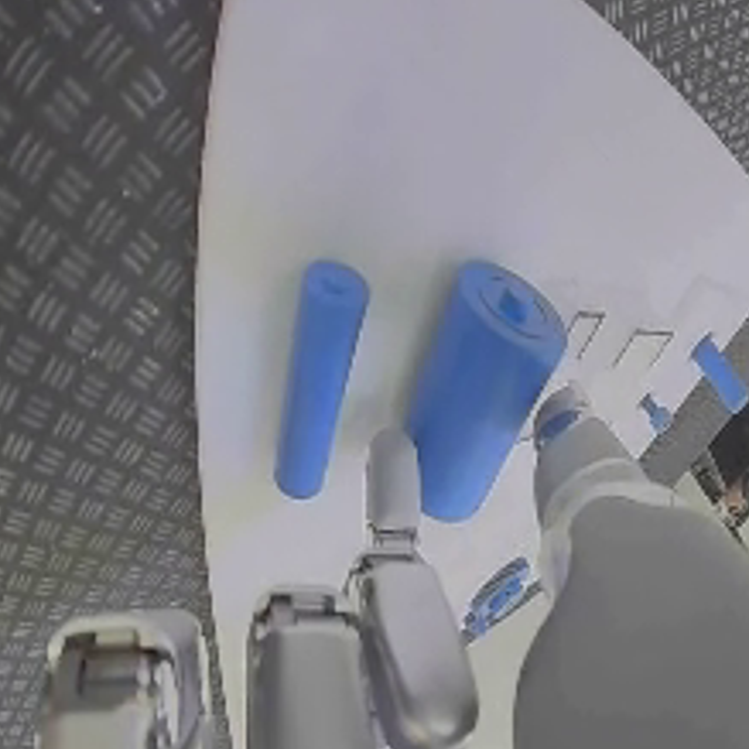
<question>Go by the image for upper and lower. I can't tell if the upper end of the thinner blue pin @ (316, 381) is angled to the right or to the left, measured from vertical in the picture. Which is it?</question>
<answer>Right</answer>
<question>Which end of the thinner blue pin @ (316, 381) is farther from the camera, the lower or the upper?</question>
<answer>Lower</answer>
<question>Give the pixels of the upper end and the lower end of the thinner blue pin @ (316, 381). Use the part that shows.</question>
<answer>(341, 265) and (296, 498)</answer>
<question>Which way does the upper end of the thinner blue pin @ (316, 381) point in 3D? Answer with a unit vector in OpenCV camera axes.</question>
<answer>(0.27, -0.78, -0.56)</answer>
